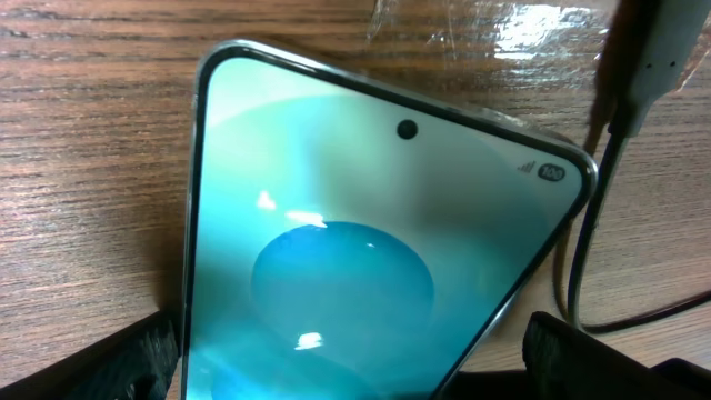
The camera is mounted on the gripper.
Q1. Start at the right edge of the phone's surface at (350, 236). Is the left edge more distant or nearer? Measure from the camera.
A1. Nearer

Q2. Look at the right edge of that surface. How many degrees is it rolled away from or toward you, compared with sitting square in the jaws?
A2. Away by 11°

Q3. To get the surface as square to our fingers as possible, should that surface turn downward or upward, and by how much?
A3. Turn it up by 5°

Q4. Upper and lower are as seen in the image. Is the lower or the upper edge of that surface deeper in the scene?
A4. Lower

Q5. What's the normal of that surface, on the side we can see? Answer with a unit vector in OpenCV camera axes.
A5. (0.18, 0.51, -0.84)

